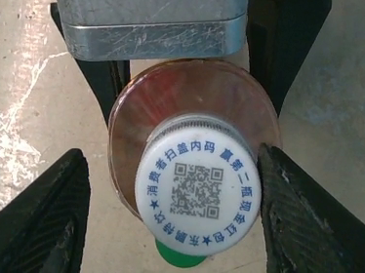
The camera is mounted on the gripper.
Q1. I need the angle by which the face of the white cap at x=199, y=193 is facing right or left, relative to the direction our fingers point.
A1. 4 degrees left

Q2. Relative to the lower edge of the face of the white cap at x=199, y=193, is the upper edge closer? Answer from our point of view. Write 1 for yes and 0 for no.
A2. 1

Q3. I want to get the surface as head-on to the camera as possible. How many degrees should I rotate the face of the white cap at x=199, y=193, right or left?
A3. 0 degrees

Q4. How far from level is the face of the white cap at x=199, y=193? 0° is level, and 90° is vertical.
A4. 4 degrees

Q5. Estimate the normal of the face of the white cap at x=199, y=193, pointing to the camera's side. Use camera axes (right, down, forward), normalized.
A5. x=-0.05, y=0.19, z=-0.98

